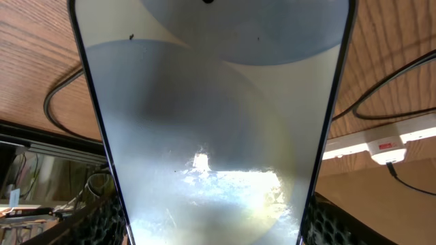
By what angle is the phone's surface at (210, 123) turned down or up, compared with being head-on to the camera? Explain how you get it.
Normal (right, down, forward): x=-0.05, y=0.39, z=-0.92
Result: down by 23°
